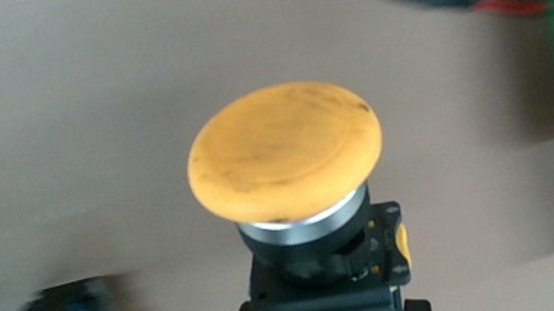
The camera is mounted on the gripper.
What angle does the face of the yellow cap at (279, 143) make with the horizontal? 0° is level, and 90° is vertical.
72 degrees.
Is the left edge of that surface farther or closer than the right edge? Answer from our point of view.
Farther.
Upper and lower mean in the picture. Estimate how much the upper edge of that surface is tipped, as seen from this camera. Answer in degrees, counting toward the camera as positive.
-46
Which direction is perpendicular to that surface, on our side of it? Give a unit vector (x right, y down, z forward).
[-0.23, -0.68, -0.69]
